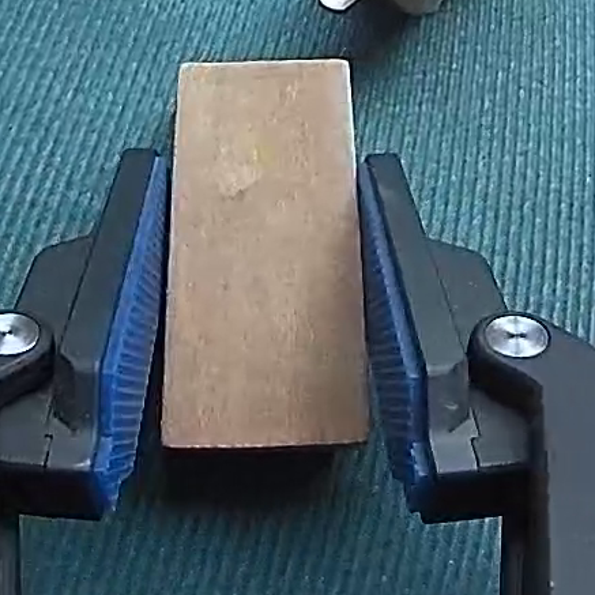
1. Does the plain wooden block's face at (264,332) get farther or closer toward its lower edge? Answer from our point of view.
closer
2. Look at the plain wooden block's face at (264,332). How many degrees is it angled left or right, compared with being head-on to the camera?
1 deg right
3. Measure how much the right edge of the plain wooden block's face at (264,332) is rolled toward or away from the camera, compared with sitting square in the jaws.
1 deg toward
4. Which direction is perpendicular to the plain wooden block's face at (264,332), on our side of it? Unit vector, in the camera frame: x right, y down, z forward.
(0.05, -0.21, -0.98)
